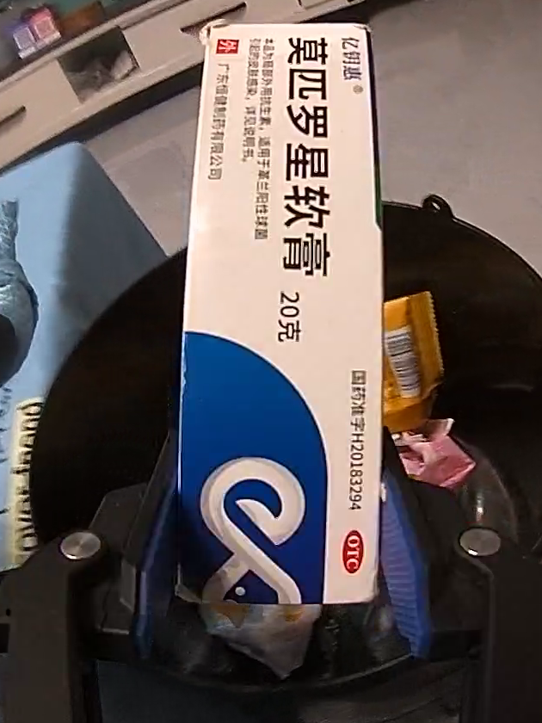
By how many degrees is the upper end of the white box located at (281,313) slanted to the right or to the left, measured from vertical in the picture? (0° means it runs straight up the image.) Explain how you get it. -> Ends: upper (292,22); lower (270,603)
Result: To the right by 2 deg.
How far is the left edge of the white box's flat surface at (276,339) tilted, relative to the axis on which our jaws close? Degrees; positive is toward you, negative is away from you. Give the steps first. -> Normal (right, down, forward): (-0.02, -0.08, -1.00)
Line between the fingertips: (1.00, 0.00, -0.02)
Result: 0
